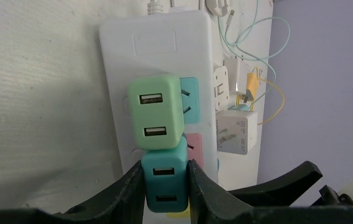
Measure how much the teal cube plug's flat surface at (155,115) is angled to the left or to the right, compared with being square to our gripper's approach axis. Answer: 1° right
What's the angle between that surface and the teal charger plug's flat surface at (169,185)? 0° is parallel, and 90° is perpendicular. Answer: 3°
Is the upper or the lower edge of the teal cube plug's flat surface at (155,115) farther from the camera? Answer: lower
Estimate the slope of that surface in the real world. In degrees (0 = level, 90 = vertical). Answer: 56°
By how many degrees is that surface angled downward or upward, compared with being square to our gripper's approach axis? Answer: 33° up
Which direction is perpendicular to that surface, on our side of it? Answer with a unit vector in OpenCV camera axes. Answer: x=0.01, y=0.19, z=-0.98
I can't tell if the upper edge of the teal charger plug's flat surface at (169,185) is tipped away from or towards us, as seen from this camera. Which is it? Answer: towards
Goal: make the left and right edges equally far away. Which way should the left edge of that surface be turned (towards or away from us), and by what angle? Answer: turn it 4° towards us
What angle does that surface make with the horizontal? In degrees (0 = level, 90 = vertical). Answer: 58°
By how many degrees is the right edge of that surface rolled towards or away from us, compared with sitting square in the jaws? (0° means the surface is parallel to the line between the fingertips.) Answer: 2° towards
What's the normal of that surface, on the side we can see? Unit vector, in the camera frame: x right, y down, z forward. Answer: x=-0.03, y=0.15, z=-0.99
